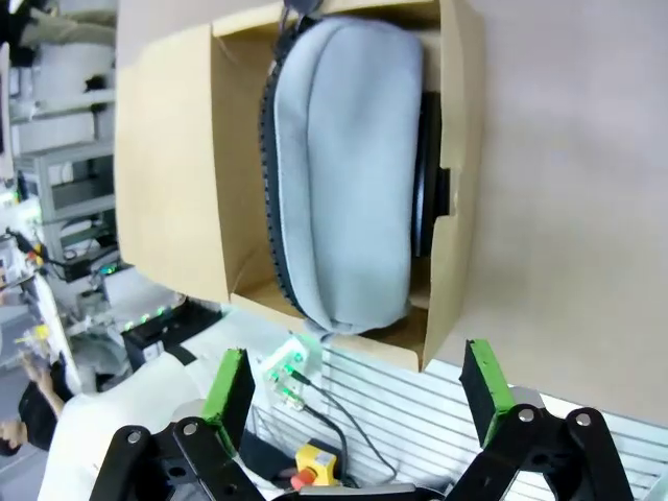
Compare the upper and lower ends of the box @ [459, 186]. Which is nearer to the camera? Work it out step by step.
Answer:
Ends: upper [465, 0]; lower [435, 370]
Axis, lower to upper (right, down, forward): [0.00, -0.94, -0.35]
Result: the upper end
